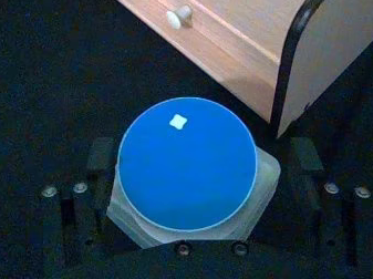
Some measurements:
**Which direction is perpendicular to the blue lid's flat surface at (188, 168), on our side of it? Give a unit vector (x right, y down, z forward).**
x=-0.06, y=-0.43, z=-0.90

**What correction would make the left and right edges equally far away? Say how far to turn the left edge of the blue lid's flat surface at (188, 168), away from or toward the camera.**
turn it 3 deg toward the camera

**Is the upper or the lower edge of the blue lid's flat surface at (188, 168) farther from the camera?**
the upper edge

